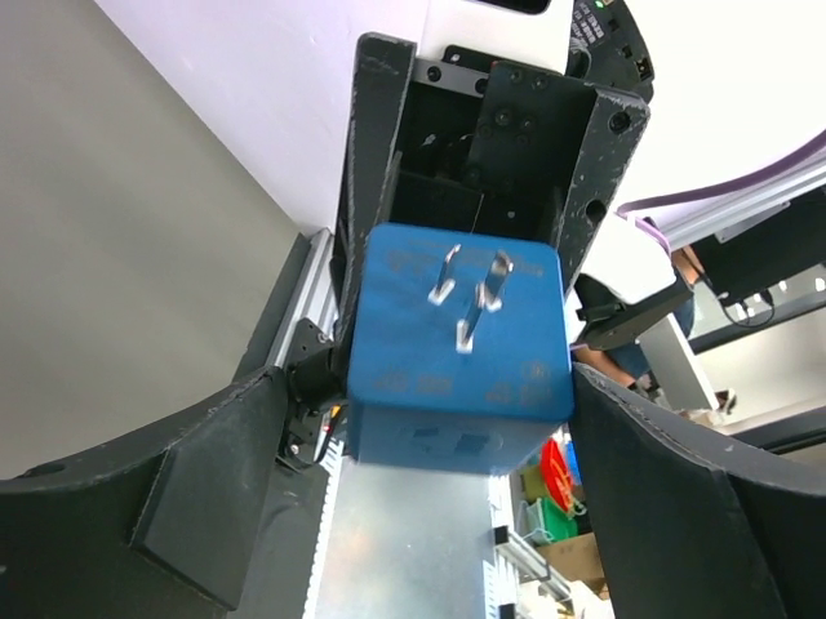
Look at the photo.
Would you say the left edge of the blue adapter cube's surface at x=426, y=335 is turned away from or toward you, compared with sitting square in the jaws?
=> toward
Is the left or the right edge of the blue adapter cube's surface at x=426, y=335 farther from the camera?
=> right
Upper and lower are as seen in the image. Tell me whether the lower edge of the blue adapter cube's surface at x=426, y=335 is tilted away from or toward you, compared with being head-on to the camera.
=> toward
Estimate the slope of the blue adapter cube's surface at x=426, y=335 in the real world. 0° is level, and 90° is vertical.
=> 51 deg
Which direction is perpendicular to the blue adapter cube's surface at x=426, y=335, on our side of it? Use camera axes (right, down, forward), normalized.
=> (0.11, -0.53, -0.84)
